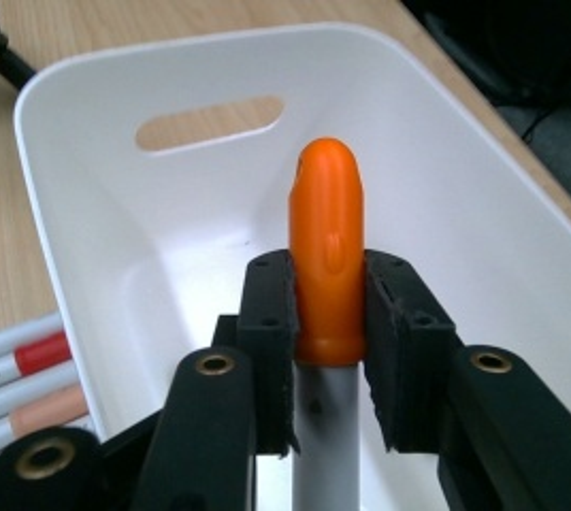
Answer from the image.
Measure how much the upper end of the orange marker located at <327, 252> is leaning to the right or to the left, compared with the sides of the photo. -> 1° left.
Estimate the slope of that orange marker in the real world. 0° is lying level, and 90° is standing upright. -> 22°.
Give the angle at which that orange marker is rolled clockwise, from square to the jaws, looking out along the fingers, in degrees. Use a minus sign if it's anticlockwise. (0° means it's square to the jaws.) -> 0
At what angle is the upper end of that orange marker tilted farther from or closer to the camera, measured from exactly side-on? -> 11° farther.
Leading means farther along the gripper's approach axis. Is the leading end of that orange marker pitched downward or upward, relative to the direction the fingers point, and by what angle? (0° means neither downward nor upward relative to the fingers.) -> 62° up.
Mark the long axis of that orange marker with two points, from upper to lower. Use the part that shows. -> <325, 139> and <329, 365>
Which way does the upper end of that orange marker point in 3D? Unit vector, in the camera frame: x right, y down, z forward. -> [0.00, -0.98, 0.18]
